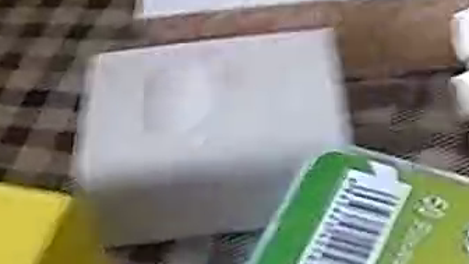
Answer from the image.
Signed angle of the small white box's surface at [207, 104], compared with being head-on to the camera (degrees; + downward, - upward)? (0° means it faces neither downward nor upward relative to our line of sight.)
-45
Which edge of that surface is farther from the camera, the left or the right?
the left edge
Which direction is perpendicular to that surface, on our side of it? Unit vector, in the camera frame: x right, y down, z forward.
x=-0.15, y=-0.68, z=-0.72
